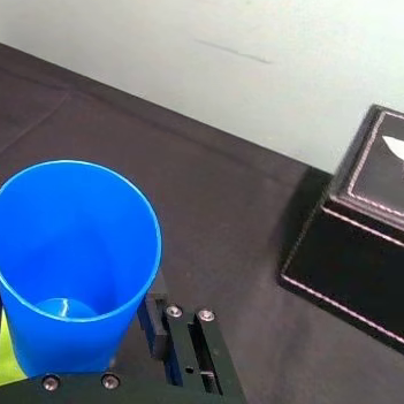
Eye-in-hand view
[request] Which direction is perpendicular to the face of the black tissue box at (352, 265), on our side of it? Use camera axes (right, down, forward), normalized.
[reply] (-0.42, 0.59, -0.69)
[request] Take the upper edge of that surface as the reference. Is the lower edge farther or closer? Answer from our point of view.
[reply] farther
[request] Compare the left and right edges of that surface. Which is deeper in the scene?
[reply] left
